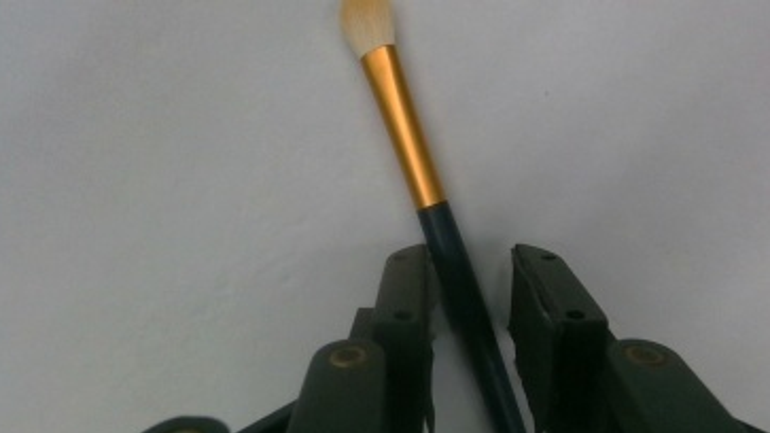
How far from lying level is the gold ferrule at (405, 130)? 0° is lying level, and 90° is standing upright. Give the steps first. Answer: Ends: upper (375, 49); lower (432, 205)
Axis, lower to upper (right, down, forward): [-0.35, -0.94, 0.01]
Up: [-0.04, 0.01, -1.00]
Result: 0°
